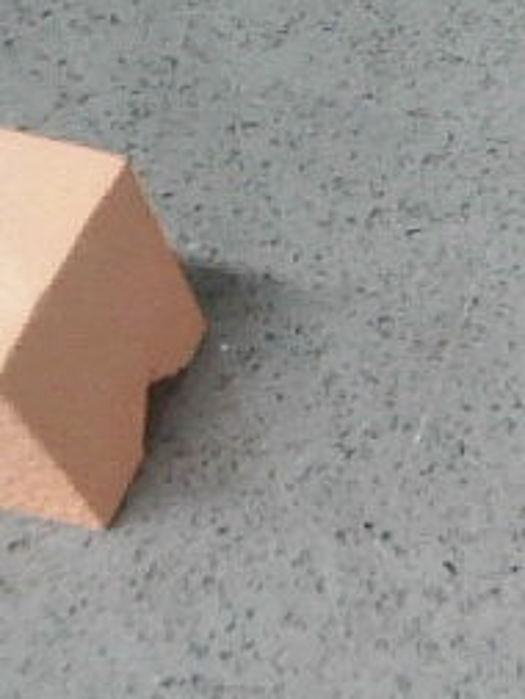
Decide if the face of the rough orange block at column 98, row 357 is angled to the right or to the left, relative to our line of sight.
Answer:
right
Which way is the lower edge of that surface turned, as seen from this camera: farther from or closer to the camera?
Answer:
farther
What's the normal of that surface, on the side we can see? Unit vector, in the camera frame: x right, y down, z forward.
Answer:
[0.92, 0.19, -0.35]
